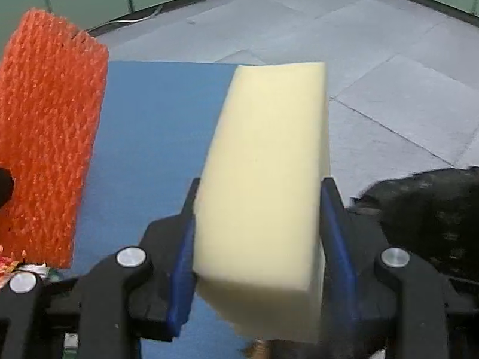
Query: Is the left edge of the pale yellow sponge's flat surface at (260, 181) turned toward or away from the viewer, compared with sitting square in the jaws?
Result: away
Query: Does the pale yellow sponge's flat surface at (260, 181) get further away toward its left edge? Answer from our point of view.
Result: yes
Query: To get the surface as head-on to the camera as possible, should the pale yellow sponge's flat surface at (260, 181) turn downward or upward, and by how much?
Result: turn it down by 35°
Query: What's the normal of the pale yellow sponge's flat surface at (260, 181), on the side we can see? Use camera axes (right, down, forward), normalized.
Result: (-0.19, -0.57, -0.80)
